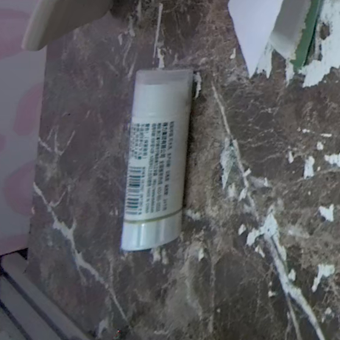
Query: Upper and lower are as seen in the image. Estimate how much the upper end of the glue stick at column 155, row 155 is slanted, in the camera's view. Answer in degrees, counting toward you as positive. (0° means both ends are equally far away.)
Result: 13
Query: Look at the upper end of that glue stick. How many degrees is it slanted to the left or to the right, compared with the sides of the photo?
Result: 5° right
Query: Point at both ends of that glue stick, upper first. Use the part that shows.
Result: column 163, row 69 and column 147, row 249
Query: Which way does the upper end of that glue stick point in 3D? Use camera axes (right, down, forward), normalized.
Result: (-0.04, -0.97, -0.24)
